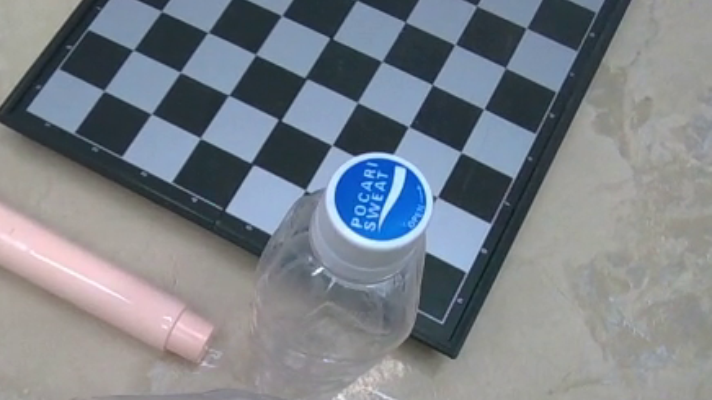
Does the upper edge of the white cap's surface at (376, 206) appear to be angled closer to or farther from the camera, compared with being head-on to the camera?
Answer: Farther
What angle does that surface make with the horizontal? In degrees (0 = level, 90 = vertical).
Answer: 4°
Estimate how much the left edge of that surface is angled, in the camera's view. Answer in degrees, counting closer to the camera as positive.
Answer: 13
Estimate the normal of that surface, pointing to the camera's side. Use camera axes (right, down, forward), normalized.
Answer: (0.18, -0.42, -0.89)
